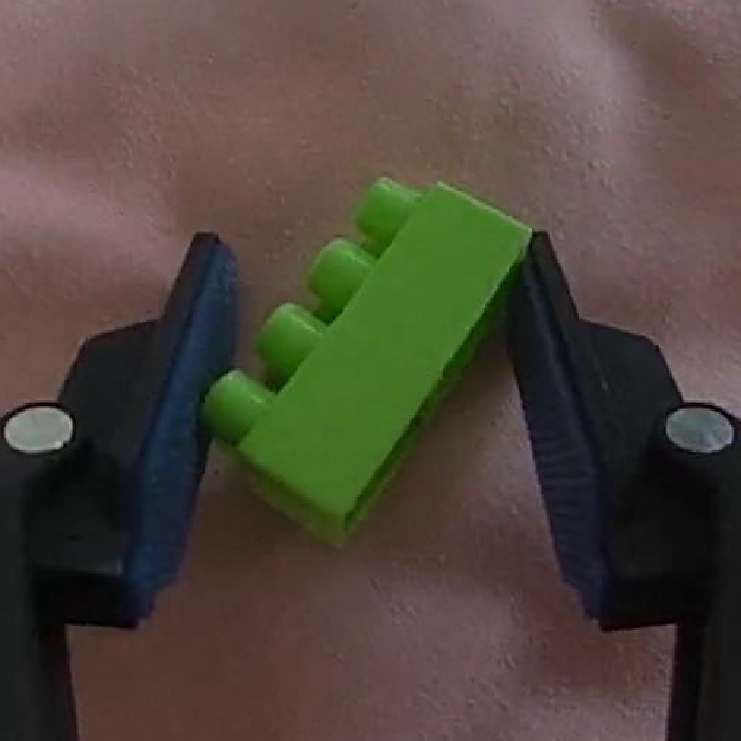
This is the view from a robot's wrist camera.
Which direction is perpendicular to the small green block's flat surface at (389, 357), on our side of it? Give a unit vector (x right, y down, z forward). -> (0.12, -0.24, -0.96)
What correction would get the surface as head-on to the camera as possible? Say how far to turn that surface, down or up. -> Turn it down by 15°
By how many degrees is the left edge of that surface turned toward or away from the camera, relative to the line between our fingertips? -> Toward by 7°
